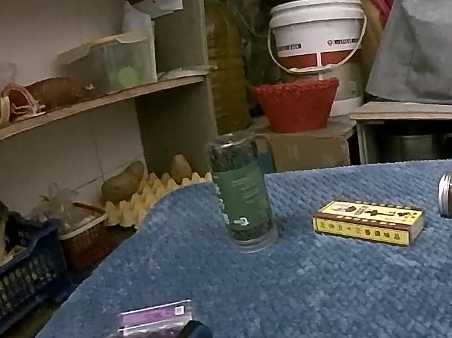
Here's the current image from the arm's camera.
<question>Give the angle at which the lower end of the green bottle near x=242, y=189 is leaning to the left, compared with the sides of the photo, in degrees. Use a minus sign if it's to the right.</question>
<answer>-15</answer>
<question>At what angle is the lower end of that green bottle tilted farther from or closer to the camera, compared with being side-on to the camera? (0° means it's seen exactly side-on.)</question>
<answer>18 deg farther</answer>
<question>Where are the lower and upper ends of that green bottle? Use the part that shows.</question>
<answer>x=258, y=244 and x=229, y=134</answer>
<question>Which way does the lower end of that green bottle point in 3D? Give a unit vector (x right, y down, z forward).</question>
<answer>x=0.25, y=0.93, z=0.25</answer>
